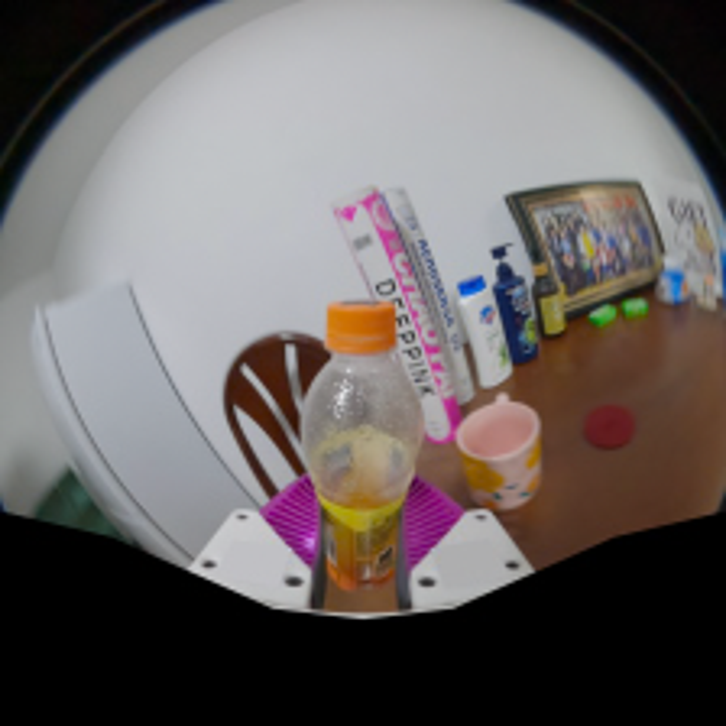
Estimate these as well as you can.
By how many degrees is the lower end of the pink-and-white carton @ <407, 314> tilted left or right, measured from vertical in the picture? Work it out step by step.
Ends: lower <454, 439>; upper <352, 193>
Result: Right by 23 degrees
